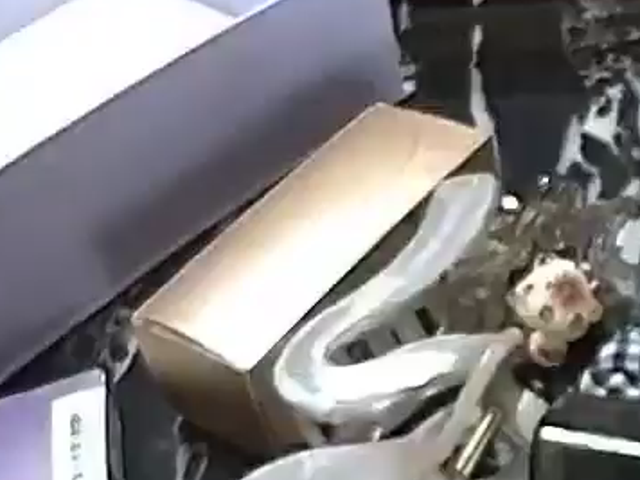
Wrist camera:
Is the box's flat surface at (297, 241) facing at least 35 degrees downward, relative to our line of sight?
no
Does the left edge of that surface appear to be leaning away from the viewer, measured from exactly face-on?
yes
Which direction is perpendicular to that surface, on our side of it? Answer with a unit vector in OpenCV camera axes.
(-0.25, -0.77, -0.58)
